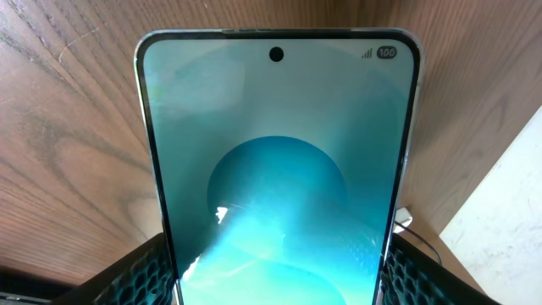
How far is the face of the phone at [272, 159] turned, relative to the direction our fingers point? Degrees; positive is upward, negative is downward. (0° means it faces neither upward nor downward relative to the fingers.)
5
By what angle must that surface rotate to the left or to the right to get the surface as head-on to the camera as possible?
turn it 2° to the right
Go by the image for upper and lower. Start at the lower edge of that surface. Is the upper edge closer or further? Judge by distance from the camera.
closer
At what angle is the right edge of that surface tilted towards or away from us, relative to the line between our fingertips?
2° towards us
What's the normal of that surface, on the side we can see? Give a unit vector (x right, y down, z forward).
(-0.04, 0.36, -0.93)
